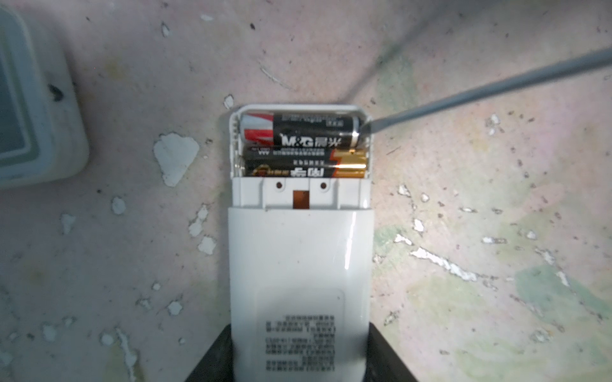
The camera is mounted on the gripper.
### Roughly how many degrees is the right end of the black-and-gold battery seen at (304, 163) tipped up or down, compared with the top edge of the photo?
2° down

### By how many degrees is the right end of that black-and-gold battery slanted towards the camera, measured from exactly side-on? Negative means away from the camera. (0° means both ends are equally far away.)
-3

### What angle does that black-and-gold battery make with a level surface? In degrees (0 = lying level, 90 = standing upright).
1°

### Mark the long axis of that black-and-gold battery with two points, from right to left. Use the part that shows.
(367, 165) and (241, 161)

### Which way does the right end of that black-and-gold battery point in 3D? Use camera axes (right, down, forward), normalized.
(1.00, 0.03, 0.06)

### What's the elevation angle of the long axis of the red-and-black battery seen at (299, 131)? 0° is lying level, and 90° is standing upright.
0°

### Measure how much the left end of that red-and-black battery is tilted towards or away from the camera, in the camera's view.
0°

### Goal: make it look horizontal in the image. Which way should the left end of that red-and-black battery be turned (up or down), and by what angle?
turn it 4° down

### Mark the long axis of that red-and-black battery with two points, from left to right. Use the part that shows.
(239, 127) and (359, 135)

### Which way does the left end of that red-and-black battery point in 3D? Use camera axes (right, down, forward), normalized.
(-1.00, -0.06, -0.05)

